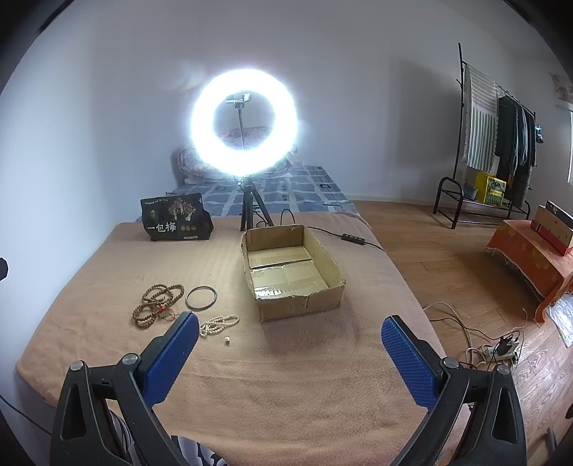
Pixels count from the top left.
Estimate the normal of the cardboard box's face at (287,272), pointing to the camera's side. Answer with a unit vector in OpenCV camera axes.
(-0.01, -0.89, -0.46)
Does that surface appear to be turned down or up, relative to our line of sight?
up
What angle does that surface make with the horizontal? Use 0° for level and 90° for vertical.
0°
